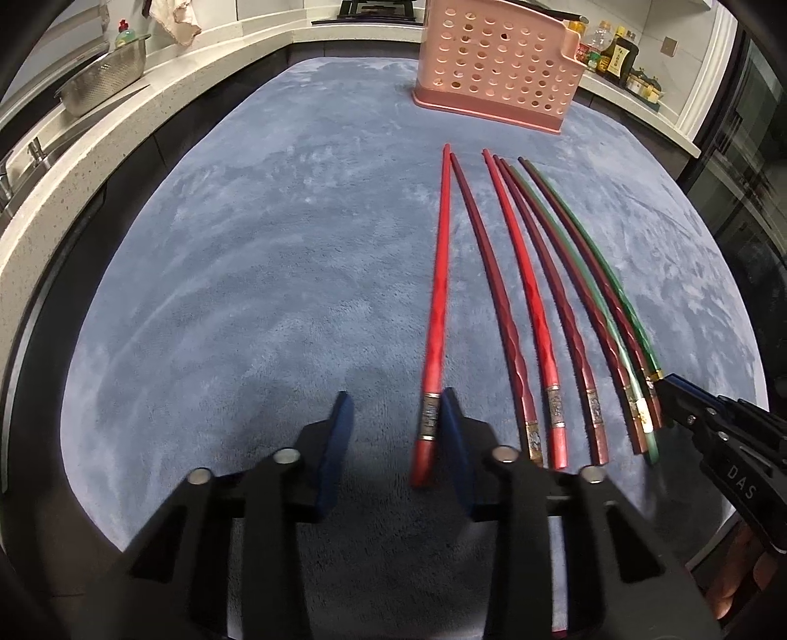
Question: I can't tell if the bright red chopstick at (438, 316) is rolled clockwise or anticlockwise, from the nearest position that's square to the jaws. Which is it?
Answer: Clockwise

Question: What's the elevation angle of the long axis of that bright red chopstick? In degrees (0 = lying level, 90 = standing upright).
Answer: 0 deg

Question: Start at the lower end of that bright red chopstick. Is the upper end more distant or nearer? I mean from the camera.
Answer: More distant

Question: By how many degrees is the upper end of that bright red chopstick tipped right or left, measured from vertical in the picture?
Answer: Right by 4 deg

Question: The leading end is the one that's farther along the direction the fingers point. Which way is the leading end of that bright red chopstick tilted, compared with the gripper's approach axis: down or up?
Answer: Up

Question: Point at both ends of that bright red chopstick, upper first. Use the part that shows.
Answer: (446, 144) and (419, 488)

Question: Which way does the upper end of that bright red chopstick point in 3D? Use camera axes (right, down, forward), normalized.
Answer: (0.14, -0.87, 0.47)

